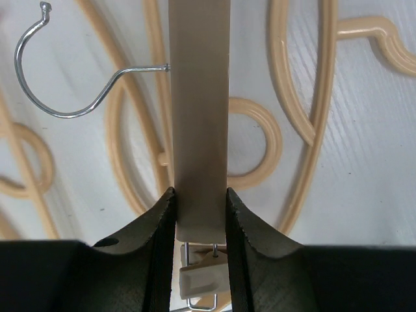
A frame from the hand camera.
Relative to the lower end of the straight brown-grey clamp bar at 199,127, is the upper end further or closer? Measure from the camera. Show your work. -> Ends: upper 196,0; lower 202,243
Axis, lower to upper (right, down, forward): (-0.02, -0.96, -0.27)
Result: Closer.
